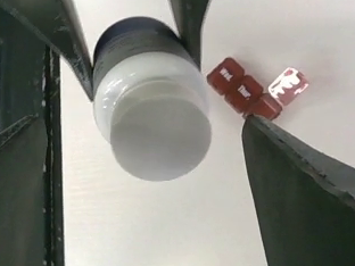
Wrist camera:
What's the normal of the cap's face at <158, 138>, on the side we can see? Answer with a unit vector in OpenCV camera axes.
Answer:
(0.16, 0.49, -0.86)
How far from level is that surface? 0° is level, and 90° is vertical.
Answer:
39°
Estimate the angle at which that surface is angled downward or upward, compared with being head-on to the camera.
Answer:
downward by 30°
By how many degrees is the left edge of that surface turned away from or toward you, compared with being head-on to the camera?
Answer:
toward me by 8°
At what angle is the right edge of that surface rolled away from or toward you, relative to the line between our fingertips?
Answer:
away from me by 6°
